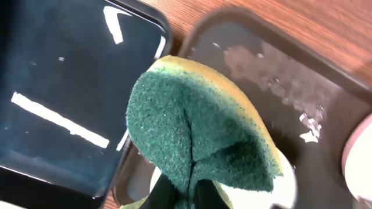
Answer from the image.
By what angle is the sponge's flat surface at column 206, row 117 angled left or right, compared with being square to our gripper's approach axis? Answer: 3 degrees left.
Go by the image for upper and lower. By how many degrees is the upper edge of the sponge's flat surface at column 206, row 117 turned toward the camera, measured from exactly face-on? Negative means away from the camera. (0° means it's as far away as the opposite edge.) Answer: 6
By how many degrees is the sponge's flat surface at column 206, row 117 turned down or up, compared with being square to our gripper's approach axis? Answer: 24 degrees up.
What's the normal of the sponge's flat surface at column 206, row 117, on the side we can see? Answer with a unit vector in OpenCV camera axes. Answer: [-0.05, 0.03, -1.00]
